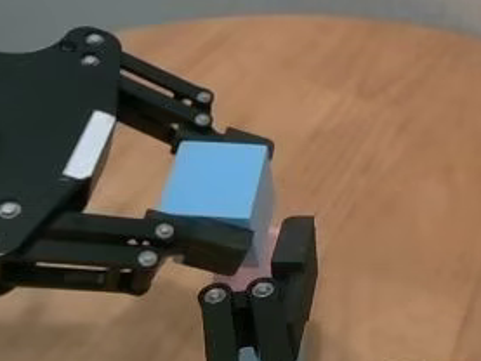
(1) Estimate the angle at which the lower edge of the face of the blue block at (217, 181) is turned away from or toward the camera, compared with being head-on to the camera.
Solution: Toward by 36°
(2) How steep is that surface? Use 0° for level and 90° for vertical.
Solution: 12°
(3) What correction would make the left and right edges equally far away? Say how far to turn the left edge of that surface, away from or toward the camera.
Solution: Turn it toward the camera by 11°
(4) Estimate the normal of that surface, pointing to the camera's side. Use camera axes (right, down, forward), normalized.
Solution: [-0.13, -0.59, -0.80]
